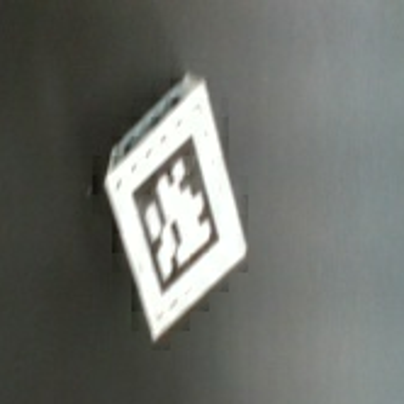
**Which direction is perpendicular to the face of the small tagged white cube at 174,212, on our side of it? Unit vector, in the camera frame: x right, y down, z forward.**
x=0.16, y=0.17, z=-0.97

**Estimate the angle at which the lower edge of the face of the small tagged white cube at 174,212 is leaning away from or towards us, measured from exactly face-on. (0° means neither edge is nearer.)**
Away by 11°

